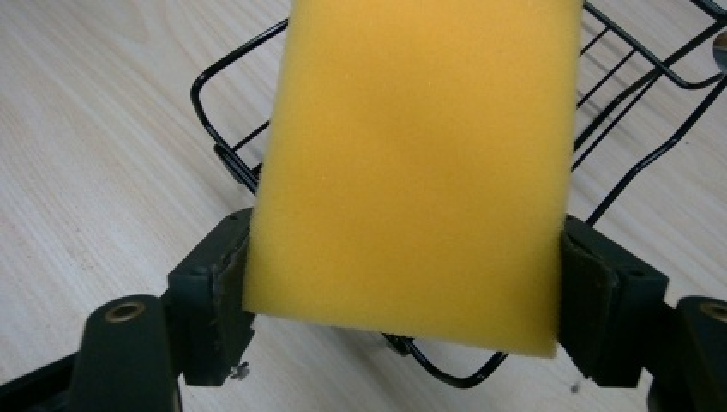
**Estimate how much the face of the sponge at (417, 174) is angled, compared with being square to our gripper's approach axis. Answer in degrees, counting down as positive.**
-21

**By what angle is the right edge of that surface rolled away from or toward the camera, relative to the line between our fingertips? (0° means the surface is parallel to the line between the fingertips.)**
Toward the camera by 2°

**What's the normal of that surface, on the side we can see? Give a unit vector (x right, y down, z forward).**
(-0.02, -0.05, -1.00)

